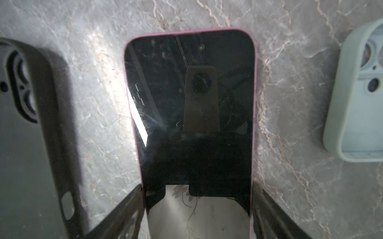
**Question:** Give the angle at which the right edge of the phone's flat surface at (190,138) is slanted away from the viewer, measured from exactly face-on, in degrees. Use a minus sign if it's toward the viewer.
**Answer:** -5

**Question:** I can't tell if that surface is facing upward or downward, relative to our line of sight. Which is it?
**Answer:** Down

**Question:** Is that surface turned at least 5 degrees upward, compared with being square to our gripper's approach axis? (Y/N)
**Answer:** Y

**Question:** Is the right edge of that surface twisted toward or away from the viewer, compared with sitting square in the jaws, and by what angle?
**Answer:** Toward by 3 degrees

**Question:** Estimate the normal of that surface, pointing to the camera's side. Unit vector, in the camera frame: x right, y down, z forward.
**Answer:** (-0.07, 0.23, -0.97)

